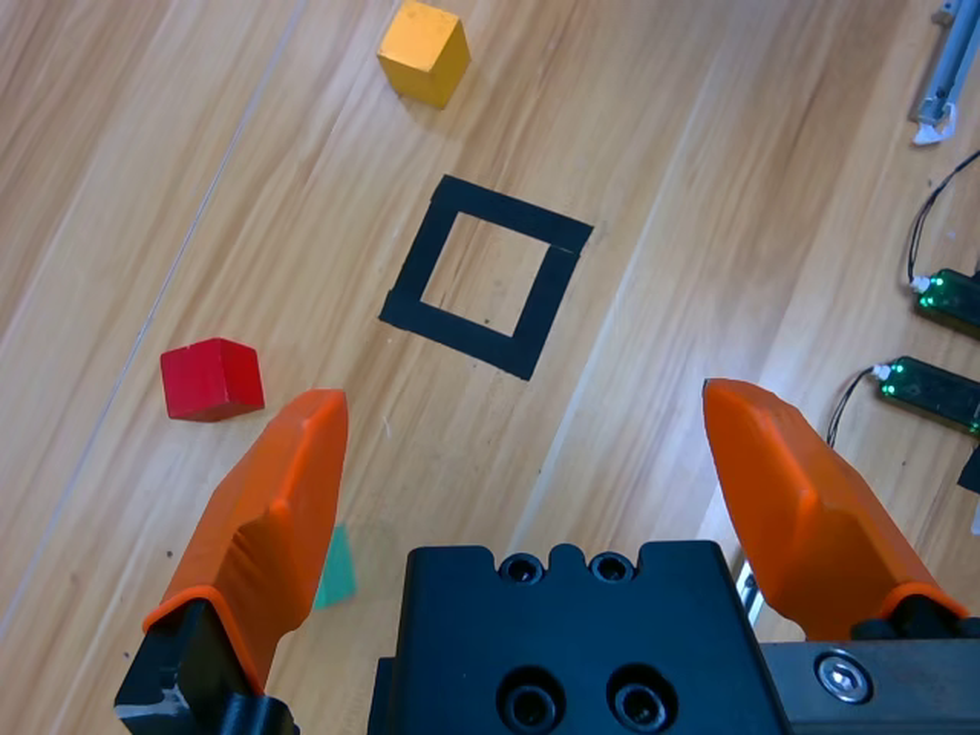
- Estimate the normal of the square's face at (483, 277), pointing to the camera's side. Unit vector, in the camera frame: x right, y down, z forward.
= x=-0.17, y=-0.16, z=-0.97
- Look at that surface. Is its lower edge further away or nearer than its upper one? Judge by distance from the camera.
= nearer
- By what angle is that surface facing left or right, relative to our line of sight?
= left by 11°
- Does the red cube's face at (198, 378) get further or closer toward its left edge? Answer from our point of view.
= further
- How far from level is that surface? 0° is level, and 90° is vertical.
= 4°
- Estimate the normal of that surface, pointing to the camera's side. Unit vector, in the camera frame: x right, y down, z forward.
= x=-0.21, y=-0.10, z=-0.97
